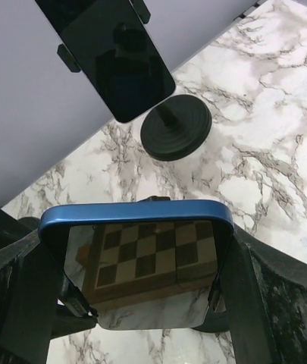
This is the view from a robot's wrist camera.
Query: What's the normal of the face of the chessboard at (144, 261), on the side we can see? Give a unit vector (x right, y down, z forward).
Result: (0.01, 0.74, -0.67)
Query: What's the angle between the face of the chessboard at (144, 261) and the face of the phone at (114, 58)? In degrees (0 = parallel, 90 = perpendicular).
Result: 22 deg.
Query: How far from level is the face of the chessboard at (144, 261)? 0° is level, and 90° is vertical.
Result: 80 deg.
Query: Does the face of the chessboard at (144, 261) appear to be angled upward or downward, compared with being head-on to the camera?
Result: Down.
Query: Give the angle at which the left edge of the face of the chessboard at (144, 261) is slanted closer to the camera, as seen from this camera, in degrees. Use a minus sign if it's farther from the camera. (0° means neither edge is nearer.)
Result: 0
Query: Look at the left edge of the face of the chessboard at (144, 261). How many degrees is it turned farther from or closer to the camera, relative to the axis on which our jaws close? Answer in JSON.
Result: {"direction": "none", "degrees": 0}
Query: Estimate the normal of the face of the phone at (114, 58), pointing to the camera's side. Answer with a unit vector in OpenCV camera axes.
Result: (0.10, 0.45, -0.89)
